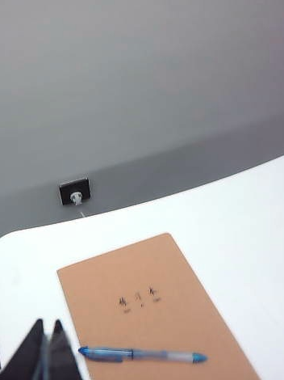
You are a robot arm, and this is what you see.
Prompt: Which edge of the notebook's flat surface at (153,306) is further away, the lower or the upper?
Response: the upper edge

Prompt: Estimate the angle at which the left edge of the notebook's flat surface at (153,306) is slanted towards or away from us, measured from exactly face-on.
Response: 3° towards us

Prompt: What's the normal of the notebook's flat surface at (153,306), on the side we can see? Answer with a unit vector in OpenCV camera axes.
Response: (0.01, -0.67, -0.74)

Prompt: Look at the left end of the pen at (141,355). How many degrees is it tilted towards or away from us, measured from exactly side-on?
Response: 4° towards us

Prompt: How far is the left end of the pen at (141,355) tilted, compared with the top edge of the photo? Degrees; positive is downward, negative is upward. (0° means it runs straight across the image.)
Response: -2

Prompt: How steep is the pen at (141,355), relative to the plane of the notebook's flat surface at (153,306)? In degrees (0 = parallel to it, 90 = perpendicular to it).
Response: 3°

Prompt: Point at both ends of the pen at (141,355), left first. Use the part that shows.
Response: (78,353) and (206,357)

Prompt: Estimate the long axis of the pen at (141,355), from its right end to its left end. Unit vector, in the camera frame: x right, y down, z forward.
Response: (-1.00, 0.01, -0.08)

